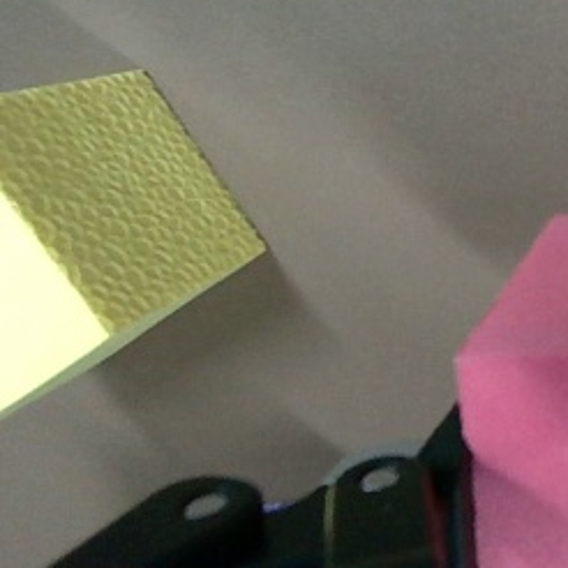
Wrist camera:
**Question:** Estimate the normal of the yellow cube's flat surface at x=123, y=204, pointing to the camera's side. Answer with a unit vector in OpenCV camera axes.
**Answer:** (0.68, -0.43, -0.60)

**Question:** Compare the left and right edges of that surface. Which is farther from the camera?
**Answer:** right

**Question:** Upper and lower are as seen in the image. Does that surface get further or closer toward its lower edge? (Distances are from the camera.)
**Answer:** closer

